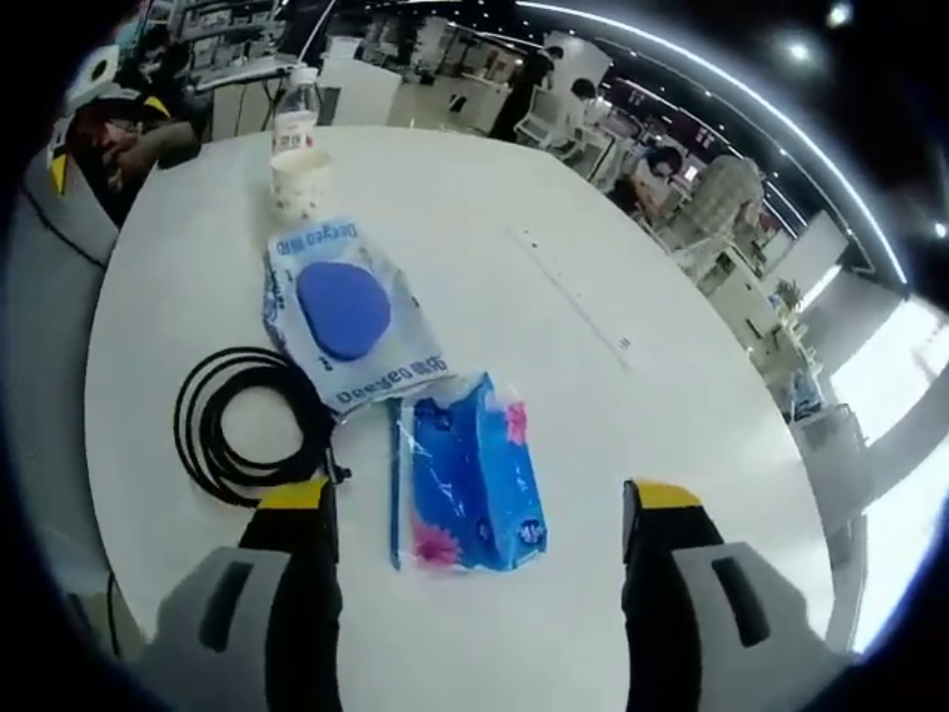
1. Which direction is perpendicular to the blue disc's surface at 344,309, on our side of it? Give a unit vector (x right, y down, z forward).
(0.32, -0.54, -0.78)
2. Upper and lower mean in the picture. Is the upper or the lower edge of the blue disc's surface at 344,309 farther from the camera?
the upper edge
